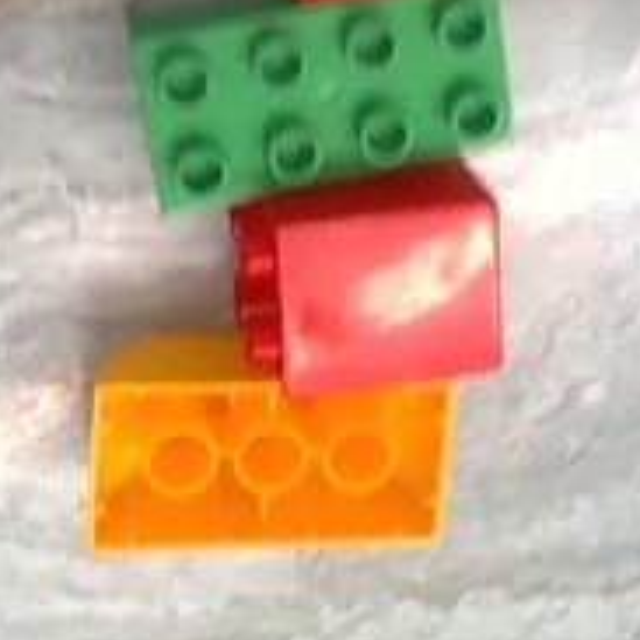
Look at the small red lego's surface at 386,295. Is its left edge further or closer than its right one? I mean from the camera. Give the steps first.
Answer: Normal (right, down, forward): [0.18, 0.43, -0.89]
Result: Closer
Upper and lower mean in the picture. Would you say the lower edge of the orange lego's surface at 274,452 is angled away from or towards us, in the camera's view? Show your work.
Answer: Normal (right, down, forward): [0.15, 0.39, -0.91]
Result: Away
